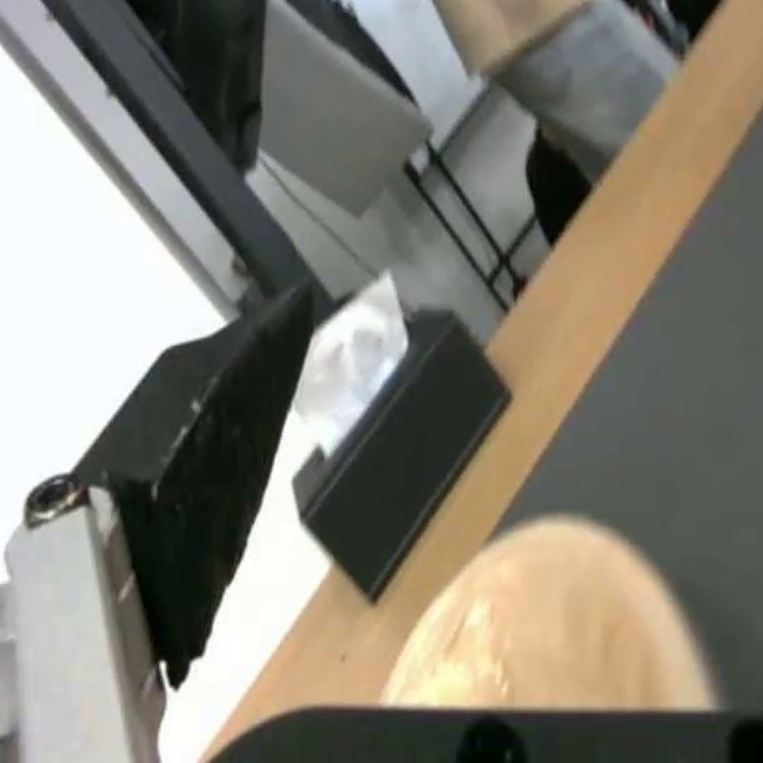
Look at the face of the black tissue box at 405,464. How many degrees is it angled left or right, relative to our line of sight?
Right by 12°.
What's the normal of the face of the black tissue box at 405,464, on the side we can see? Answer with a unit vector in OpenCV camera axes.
(0.16, 0.11, -0.98)
